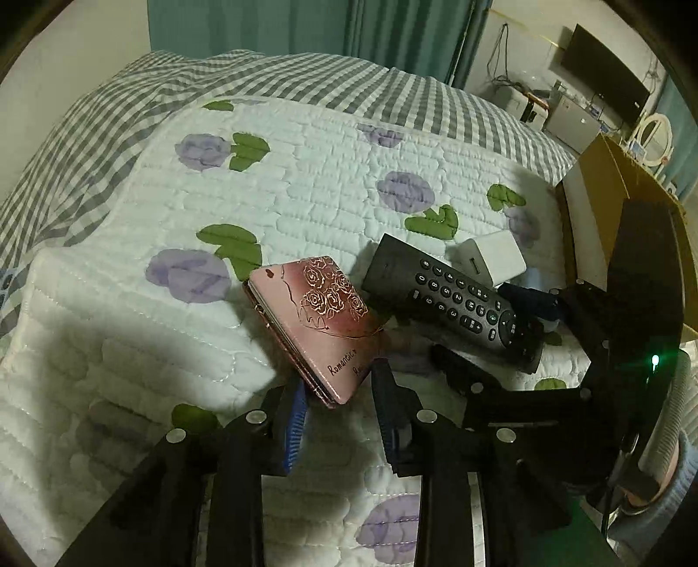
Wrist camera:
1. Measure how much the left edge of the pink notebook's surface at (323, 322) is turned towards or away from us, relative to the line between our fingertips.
towards us by 33°
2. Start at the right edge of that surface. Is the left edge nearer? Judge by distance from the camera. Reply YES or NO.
YES
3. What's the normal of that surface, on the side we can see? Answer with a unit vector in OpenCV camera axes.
[0.58, -0.53, -0.62]
